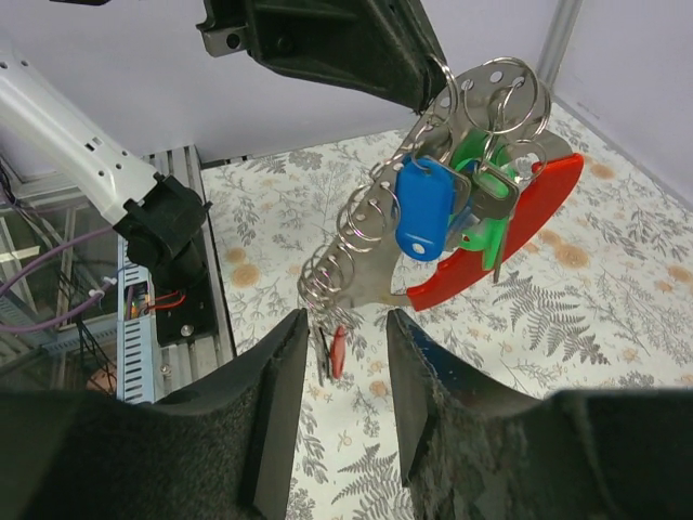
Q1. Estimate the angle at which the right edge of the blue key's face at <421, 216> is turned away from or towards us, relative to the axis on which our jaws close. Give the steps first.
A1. Normal (right, down, forward): [-0.44, 0.61, -0.66]
Line between the fingertips: [1.00, 0.00, -0.02]
Result: 25 deg towards

